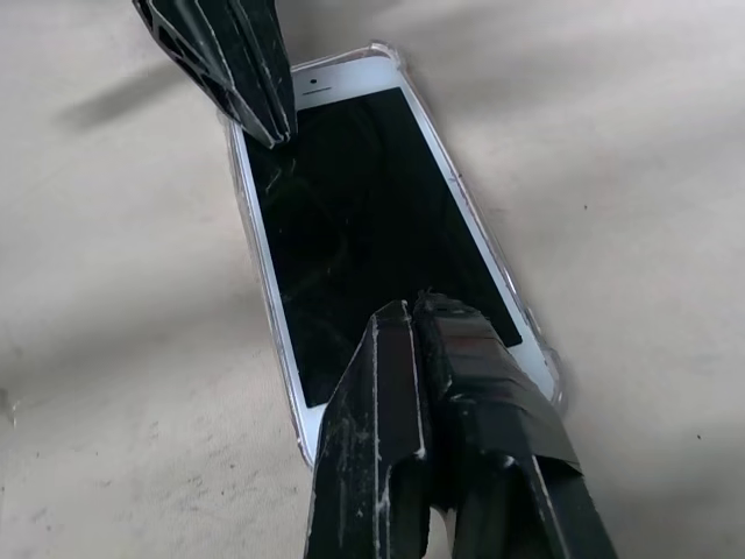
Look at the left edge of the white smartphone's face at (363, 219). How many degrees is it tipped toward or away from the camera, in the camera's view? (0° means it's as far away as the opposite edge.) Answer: away from the camera by 2 degrees
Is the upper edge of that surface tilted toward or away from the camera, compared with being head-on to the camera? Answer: away from the camera
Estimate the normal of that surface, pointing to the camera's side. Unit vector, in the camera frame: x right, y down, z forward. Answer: x=-0.02, y=-0.38, z=-0.92
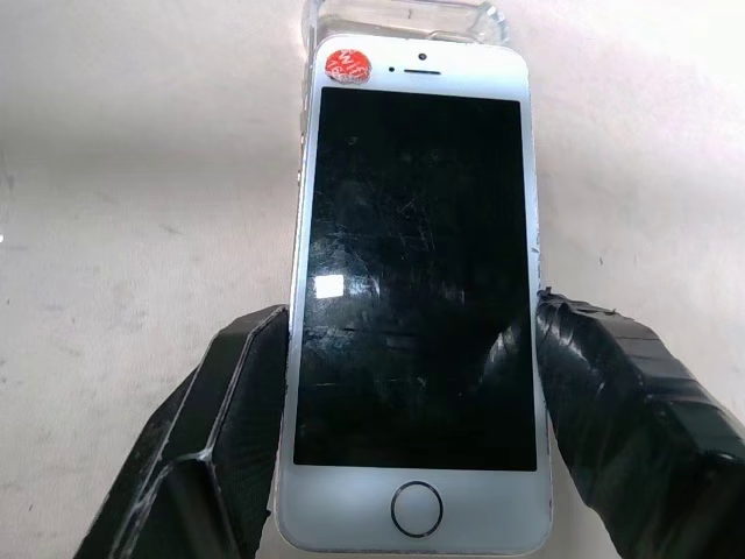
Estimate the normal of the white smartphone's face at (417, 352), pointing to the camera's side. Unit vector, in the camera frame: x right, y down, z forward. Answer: x=0.06, y=-0.29, z=-0.95
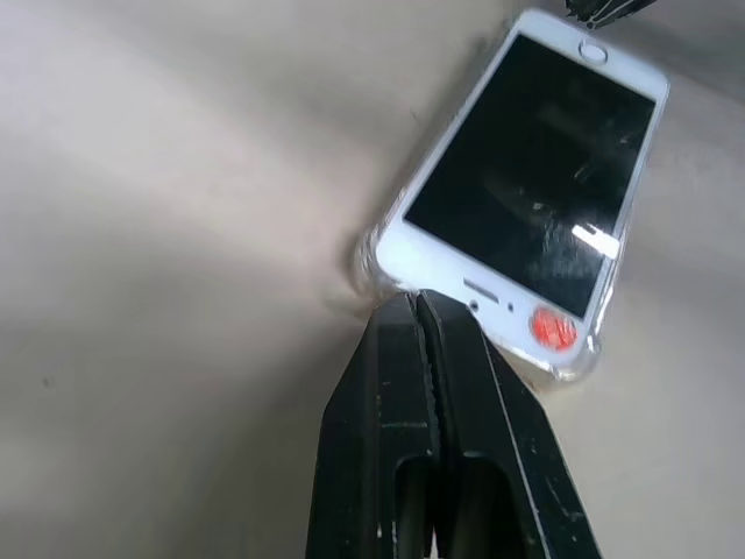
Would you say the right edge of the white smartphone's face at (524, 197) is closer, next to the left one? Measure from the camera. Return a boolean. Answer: false
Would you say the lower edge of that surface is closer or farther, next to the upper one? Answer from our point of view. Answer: closer
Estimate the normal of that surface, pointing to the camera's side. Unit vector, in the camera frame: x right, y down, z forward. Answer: x=0.16, y=-0.43, z=-0.89
